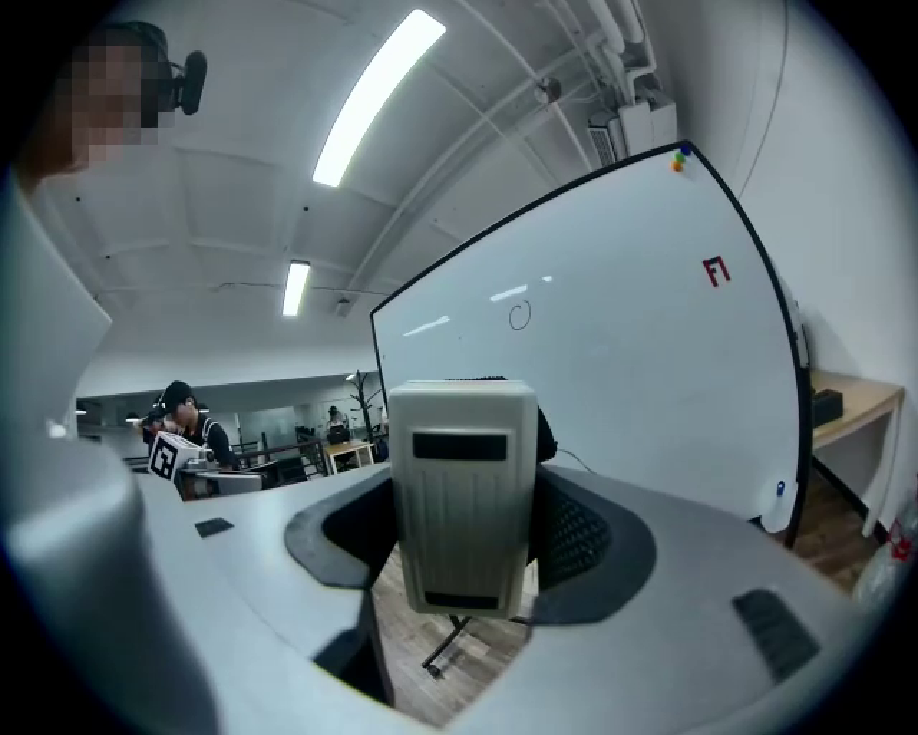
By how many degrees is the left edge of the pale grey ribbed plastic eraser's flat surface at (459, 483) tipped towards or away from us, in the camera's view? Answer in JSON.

{"direction": "away", "degrees": 4}

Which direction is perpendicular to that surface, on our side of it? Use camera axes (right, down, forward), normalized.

[-0.06, -0.02, -1.00]

